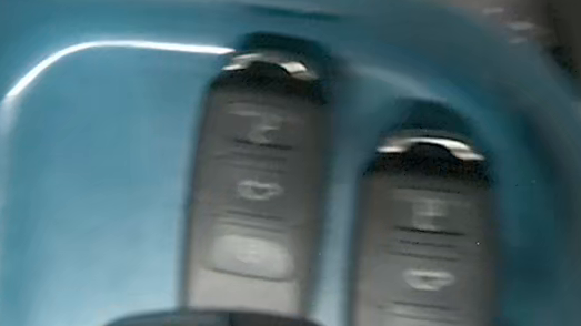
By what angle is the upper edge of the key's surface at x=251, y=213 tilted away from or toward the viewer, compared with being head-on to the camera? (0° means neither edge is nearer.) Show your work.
Normal (right, down, forward): (-0.12, 0.16, -0.98)
Result: Toward by 13 degrees
